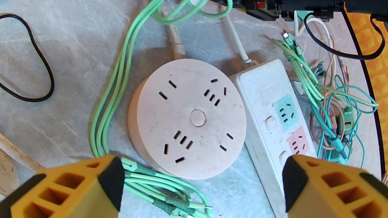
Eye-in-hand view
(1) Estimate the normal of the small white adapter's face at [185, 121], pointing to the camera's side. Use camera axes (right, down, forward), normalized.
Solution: [0.49, -0.17, -0.85]
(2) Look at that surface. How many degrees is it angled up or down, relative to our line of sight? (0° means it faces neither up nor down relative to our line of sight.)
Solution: 8° up
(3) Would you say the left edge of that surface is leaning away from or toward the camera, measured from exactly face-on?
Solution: Toward the camera
